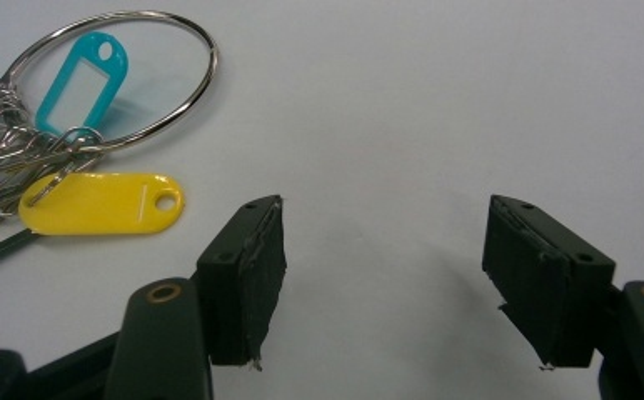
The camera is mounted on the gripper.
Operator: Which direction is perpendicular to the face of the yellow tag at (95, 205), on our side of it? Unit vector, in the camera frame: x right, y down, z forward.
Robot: [0.08, -0.42, -0.91]
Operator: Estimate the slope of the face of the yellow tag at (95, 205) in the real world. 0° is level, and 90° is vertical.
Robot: 9 deg
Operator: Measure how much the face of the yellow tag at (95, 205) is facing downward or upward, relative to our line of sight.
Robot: Up by 26 deg
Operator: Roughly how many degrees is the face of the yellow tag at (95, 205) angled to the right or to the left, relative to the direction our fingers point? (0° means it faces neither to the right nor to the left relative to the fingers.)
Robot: Right by 12 deg
